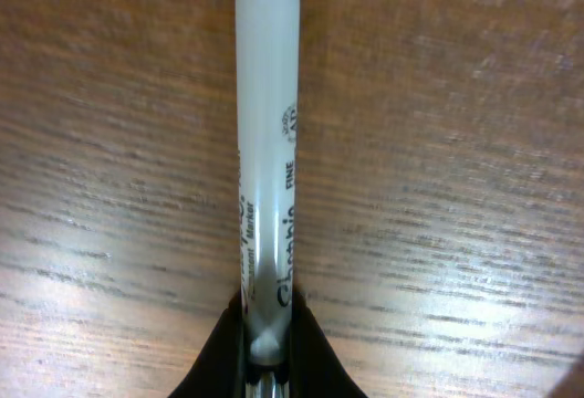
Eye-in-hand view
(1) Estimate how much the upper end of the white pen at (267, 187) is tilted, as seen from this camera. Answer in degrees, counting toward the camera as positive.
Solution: 22
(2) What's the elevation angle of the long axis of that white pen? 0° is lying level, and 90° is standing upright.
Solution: 6 deg
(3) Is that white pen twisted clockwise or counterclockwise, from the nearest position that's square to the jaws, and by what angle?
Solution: 0 deg
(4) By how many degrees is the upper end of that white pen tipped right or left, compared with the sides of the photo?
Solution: 0 deg
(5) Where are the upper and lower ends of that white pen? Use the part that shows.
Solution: (266, 0) and (267, 368)
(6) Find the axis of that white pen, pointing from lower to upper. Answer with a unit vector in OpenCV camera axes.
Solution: (0.02, -0.95, -0.32)
